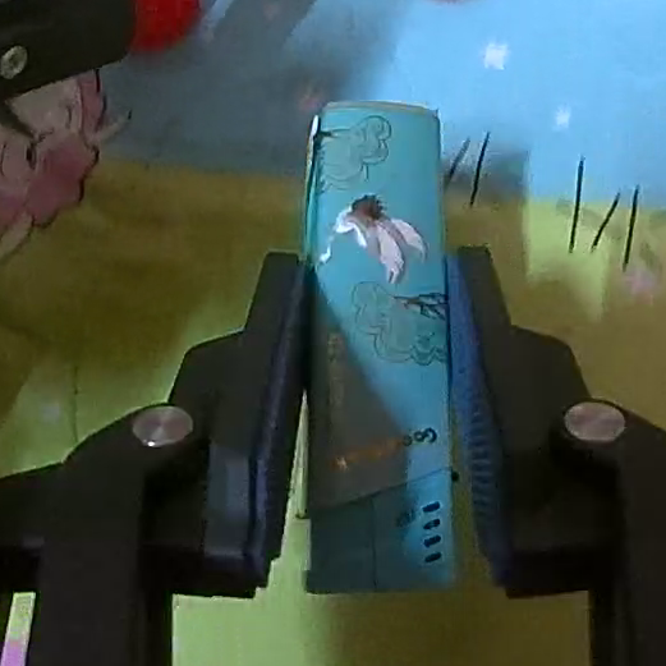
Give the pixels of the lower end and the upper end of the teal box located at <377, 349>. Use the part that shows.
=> <378, 592> and <377, 102>
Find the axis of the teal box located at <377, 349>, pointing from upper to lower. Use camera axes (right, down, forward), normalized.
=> (-0.02, 0.95, -0.31)
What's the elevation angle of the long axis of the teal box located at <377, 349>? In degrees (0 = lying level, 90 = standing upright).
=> 4 degrees
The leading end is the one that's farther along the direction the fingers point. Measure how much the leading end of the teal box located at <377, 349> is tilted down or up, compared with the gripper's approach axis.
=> up by 38 degrees
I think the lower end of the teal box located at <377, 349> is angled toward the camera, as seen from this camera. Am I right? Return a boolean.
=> true
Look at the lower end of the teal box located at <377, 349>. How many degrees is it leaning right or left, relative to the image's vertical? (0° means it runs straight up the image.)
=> 0 degrees
